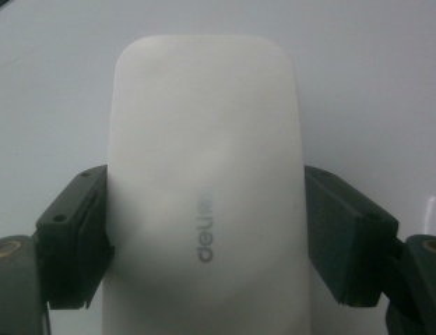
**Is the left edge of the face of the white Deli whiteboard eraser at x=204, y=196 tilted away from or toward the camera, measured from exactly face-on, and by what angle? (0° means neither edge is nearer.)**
3 deg toward the camera

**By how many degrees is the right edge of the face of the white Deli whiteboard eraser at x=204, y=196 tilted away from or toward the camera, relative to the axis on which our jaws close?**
3 deg toward the camera

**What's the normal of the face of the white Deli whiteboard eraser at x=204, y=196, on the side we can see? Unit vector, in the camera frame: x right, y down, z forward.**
x=0.09, y=-0.20, z=-0.98

